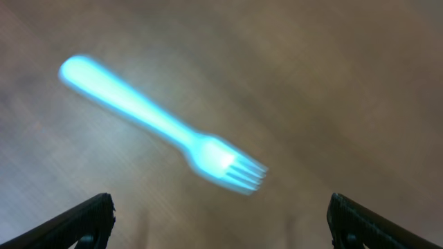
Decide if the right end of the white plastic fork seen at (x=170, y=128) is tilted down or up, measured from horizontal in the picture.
Down
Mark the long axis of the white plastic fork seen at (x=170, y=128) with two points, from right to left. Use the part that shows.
(x=259, y=186) and (x=65, y=60)
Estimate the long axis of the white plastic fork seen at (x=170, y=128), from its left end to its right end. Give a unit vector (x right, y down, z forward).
x=0.84, y=0.55, z=0.04
